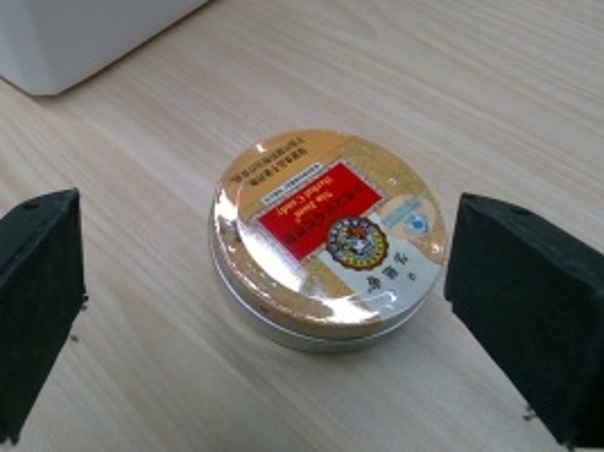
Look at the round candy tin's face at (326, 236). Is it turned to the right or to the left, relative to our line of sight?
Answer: right
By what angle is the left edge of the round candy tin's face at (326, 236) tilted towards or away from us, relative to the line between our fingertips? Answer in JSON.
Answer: {"direction": "none", "degrees": 0}
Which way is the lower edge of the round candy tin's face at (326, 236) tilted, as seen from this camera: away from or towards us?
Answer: towards
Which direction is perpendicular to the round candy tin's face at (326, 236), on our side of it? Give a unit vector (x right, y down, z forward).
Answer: (0.15, -0.51, -0.85)
